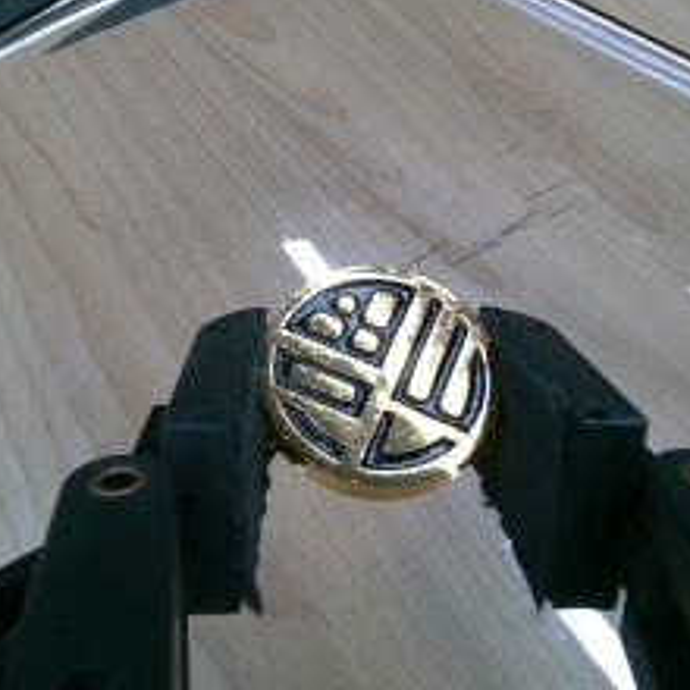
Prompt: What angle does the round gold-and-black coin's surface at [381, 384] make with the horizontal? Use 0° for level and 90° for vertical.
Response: 2°

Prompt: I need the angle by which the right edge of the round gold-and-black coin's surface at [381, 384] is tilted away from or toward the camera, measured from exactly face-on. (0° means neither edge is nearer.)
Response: Away by 4°

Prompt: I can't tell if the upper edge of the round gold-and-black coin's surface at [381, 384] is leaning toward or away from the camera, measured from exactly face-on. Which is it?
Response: Away

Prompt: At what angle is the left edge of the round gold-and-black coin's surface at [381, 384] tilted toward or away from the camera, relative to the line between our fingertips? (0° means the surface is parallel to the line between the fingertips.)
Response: Away by 2°

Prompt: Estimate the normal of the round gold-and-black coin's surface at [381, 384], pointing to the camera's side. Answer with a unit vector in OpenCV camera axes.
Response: [0.02, -0.46, -0.89]

